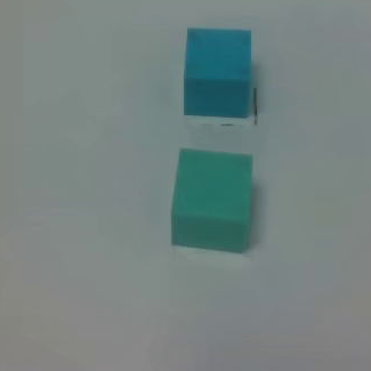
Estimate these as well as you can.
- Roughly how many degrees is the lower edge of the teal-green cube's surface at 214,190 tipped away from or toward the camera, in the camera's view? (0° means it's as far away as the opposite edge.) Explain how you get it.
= Normal (right, down, forward): (0.03, -0.44, -0.90)
Result: toward the camera by 26 degrees
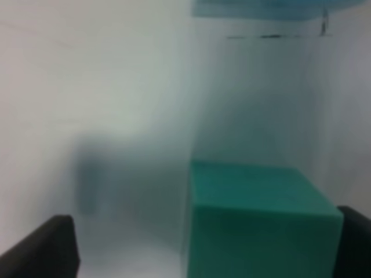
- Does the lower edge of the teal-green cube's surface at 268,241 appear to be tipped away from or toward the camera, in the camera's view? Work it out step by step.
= Normal (right, down, forward): (0.00, 0.23, -0.97)
Result: away from the camera
